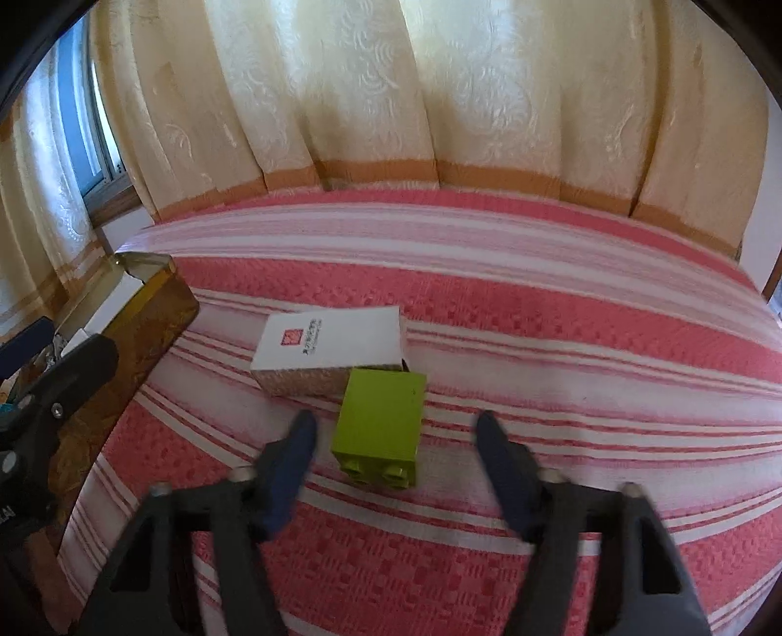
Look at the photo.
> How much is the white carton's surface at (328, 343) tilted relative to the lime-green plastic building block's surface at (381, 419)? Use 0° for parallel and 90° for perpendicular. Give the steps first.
Normal (right, down, forward): x=-0.11, y=-0.70, z=-0.70
Other normal: x=-0.09, y=-0.71, z=-0.70
Result: 1 deg
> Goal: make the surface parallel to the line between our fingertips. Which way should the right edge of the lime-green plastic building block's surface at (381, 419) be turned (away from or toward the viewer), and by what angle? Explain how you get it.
Normal (right, down, forward): x=-0.09, y=-0.71, z=-0.70
Line between the fingertips: x=1.00, y=0.00, z=-0.01
Result: turn it away from the viewer by 5 deg
